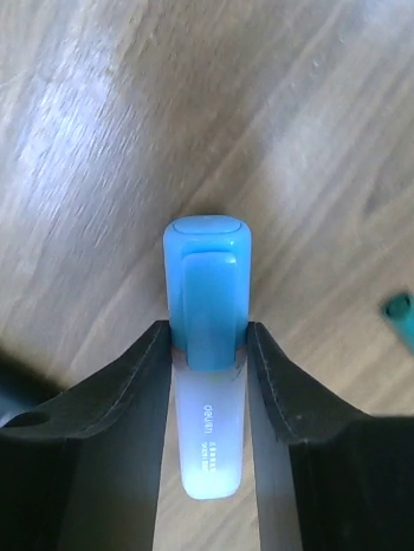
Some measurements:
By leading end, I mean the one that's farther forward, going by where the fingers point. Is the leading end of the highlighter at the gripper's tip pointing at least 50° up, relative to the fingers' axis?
yes
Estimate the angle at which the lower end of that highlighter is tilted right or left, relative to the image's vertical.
1° right
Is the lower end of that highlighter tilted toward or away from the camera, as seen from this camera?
away
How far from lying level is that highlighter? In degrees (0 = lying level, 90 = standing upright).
0°
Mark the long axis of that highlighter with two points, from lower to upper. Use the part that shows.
(211, 499) and (207, 216)
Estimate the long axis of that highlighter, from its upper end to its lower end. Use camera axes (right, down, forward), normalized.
[0.01, 0.84, 0.55]
